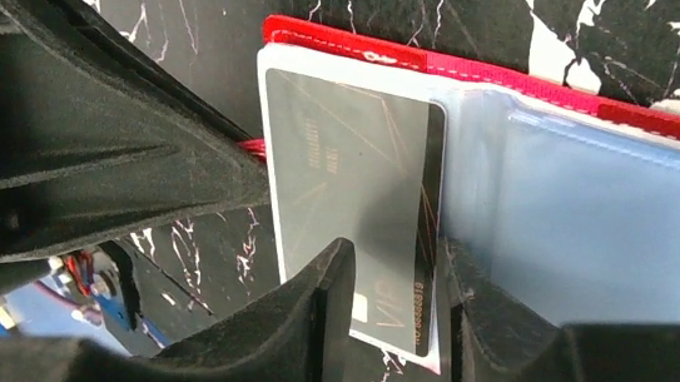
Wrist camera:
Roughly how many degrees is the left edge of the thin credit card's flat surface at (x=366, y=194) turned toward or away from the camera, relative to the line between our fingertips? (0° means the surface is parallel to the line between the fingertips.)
away by 29 degrees

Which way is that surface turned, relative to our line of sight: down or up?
down

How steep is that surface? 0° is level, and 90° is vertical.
8 degrees

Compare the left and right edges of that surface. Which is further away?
left

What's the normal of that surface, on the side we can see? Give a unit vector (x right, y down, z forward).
[-0.58, 0.42, -0.70]

